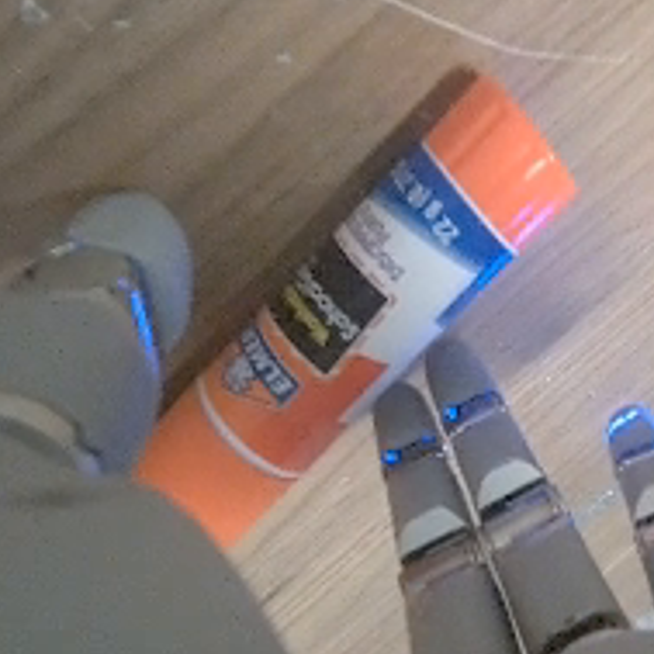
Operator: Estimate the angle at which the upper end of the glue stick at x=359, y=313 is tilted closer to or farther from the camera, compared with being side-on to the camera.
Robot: 14 degrees closer.
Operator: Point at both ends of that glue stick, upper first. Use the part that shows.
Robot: x=534, y=126 and x=176, y=509
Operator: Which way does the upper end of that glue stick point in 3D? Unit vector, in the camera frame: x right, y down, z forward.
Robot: x=0.67, y=-0.69, z=-0.25
